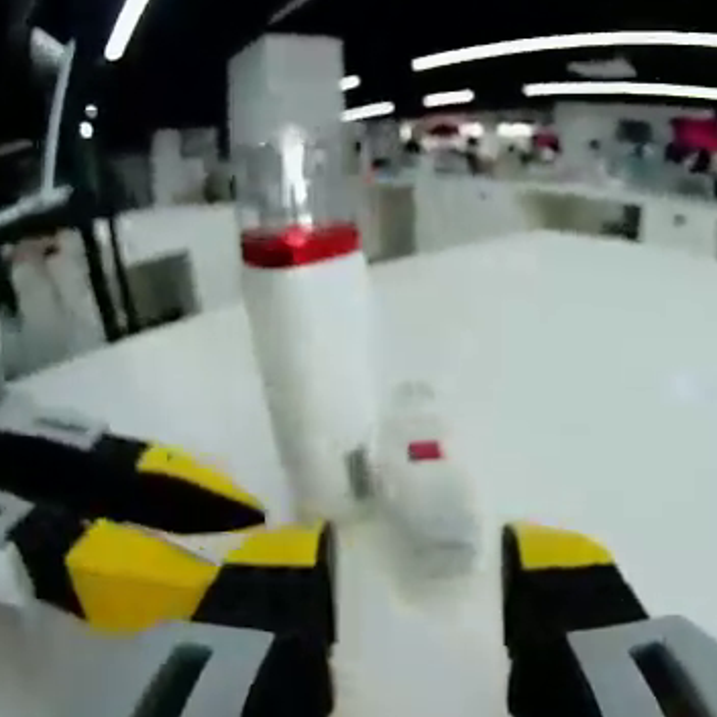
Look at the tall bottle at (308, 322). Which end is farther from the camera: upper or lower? Lower.
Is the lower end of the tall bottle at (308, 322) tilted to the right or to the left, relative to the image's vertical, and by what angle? 8 deg right.
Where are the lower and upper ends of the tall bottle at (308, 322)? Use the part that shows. (344, 518) and (288, 124)
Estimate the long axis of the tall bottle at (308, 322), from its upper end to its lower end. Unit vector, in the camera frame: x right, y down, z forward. [0.11, 0.94, 0.33]
